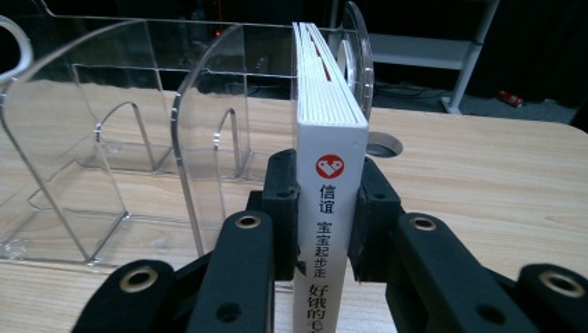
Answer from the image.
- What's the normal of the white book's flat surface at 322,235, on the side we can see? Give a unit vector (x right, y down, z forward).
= x=0.03, y=0.43, z=-0.90
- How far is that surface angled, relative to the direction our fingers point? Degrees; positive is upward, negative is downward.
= -7
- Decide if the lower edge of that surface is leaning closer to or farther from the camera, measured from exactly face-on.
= Farther
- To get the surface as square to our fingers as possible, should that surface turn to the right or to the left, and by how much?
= Turn it left by 2°
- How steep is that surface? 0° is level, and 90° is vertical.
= 76°
